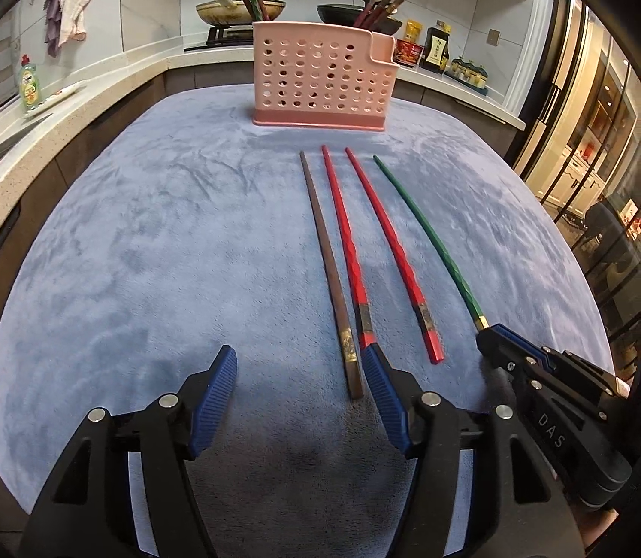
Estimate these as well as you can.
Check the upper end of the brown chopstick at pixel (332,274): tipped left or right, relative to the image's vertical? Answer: left
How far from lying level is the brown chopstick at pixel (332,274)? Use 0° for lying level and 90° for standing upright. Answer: 1 degree
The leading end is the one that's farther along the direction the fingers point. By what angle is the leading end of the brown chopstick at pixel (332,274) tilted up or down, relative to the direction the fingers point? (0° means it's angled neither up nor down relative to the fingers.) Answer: up by 40 degrees
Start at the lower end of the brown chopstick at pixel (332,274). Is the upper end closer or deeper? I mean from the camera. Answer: deeper
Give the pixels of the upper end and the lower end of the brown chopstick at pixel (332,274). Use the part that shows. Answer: (301,151) and (357,398)
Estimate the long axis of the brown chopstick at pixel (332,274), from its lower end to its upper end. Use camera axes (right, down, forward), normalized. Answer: [-0.16, -0.82, 0.56]
